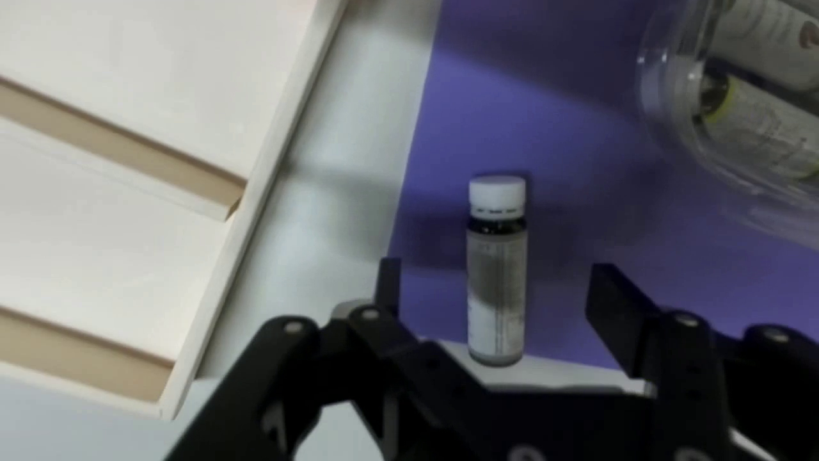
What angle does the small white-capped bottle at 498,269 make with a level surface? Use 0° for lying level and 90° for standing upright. 4 degrees
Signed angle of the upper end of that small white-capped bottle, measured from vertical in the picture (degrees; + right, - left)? 2
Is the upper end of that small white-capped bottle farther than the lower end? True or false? false
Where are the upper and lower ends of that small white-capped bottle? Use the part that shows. 501,175 and 495,365
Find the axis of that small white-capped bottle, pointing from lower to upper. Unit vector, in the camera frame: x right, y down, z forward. [-0.02, -0.97, -0.24]
